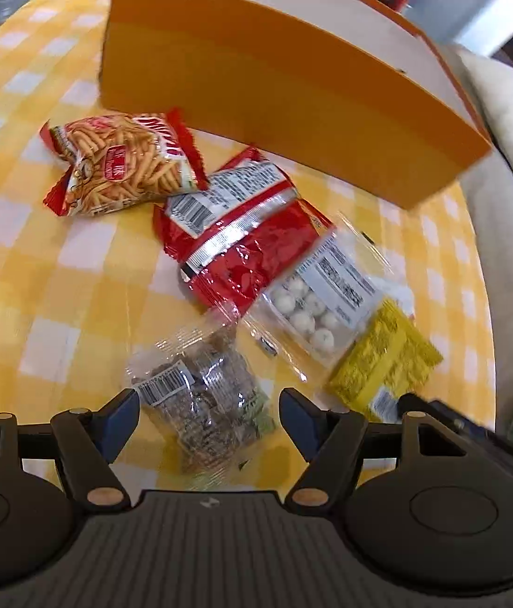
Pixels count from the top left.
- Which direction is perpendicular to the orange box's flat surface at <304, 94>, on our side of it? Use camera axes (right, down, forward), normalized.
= [-0.07, 0.94, -0.34]
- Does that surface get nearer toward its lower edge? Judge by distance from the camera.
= No.
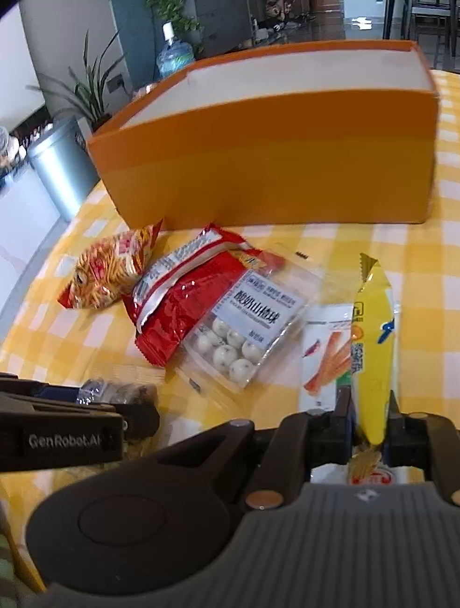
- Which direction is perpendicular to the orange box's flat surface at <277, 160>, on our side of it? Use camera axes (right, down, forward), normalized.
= [-0.26, 0.80, -0.54]
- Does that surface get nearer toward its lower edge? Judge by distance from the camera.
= No.
